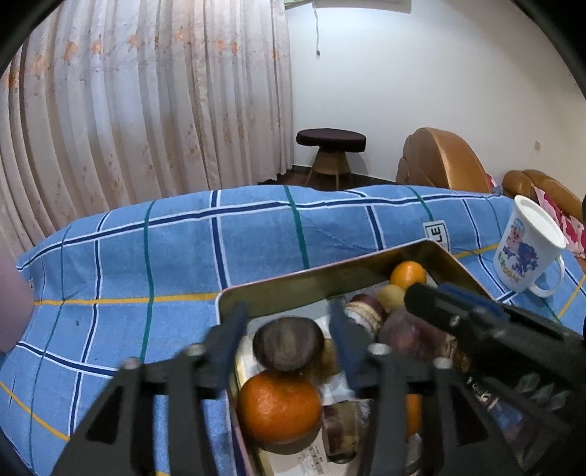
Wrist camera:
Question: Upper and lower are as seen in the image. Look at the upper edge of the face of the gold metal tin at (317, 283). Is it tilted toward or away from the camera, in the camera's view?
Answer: Toward the camera.

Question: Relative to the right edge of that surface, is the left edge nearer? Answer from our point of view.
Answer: Yep.

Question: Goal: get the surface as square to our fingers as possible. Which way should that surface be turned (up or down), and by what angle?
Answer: Turn it 27 degrees up.

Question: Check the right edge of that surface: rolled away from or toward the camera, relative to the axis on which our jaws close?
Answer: Away from the camera.

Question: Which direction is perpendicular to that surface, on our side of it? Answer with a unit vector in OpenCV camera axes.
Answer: [0.32, 0.60, -0.73]

